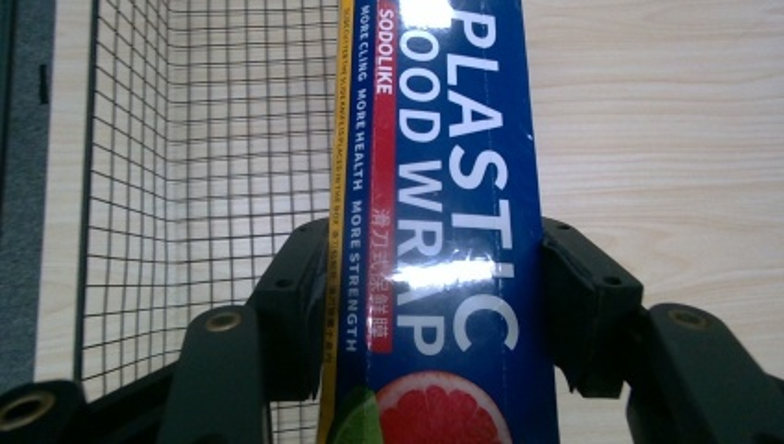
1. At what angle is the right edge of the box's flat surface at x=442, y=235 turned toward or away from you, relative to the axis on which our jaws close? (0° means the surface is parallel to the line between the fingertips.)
11 deg away from me.
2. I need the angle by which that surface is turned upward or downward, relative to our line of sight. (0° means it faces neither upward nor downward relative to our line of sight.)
15 deg upward.
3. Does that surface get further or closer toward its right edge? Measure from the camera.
Further.
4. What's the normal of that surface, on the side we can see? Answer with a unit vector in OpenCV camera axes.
[0.18, -0.28, -0.94]
